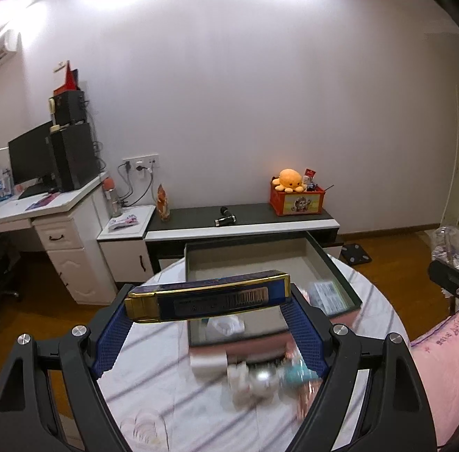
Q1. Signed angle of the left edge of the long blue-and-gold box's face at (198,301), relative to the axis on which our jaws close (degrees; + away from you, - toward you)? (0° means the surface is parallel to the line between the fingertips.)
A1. -3

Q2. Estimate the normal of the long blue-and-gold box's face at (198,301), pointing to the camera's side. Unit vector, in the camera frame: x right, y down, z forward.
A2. (0.17, -0.09, -0.98)

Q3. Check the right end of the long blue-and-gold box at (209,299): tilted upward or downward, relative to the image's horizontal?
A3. Upward

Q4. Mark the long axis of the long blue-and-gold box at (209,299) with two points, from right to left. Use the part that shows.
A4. (291,284) and (125,308)

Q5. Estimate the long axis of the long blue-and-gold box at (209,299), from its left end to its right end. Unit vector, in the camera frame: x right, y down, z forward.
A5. (0.98, -0.12, 0.18)

